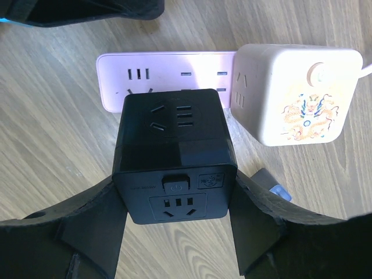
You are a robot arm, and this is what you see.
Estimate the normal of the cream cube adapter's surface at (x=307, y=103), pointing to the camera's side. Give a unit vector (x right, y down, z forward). x=0.14, y=0.39, z=-0.91
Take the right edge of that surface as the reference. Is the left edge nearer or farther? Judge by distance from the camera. Nearer
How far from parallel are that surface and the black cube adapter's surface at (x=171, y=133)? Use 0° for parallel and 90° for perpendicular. 63°
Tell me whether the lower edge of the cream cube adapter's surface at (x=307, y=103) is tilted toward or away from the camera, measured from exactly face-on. Away
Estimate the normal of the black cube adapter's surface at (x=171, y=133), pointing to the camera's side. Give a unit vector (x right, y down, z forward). x=-0.02, y=-0.64, z=-0.77
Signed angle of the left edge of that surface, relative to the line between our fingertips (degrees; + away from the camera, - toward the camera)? 0
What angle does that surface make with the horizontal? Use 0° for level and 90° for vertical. 63°
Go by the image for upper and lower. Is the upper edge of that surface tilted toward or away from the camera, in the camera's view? Away
